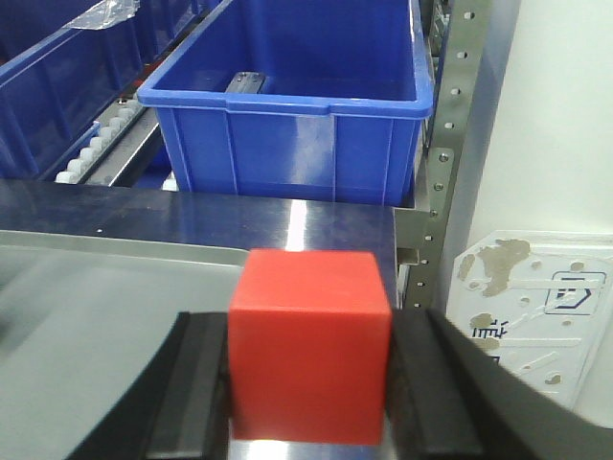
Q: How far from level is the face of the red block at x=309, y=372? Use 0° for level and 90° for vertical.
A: 85 deg.
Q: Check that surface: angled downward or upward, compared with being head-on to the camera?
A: Down.
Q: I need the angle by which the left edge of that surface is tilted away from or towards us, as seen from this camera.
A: 5 deg towards.
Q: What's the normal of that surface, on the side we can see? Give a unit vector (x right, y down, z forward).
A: [0.06, 0.48, -0.88]
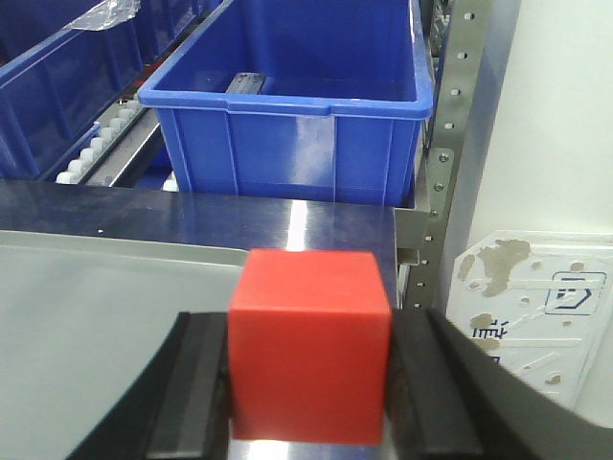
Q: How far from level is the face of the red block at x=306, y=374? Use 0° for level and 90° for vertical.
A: 78 deg.
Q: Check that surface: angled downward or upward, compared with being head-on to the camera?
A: Down.
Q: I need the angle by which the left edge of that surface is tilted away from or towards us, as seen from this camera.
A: 2 deg towards.
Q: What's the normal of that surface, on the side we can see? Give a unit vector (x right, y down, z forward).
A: [0.03, 0.37, -0.93]
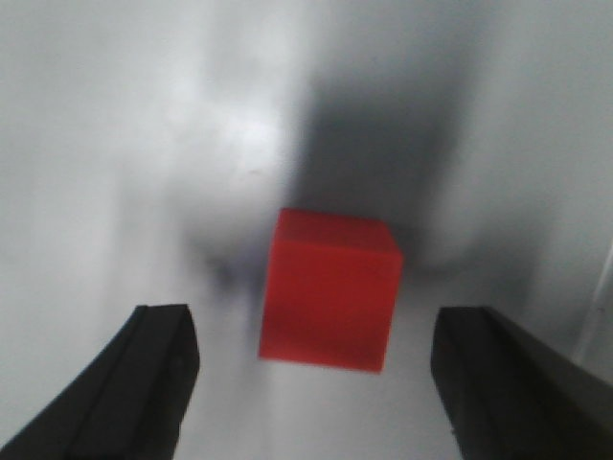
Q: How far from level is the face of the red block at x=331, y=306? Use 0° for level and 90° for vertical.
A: 6 deg.
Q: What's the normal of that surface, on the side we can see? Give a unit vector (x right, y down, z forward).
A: [-0.02, 0.21, -0.98]
